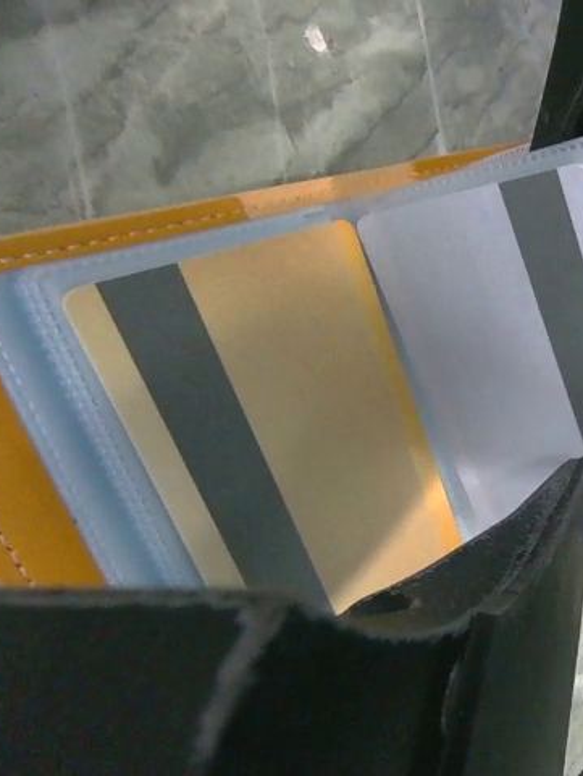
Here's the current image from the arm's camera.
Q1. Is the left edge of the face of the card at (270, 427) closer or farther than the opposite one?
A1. Closer

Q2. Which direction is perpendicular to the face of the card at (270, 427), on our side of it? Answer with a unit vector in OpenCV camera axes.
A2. [0.47, 0.02, -0.88]

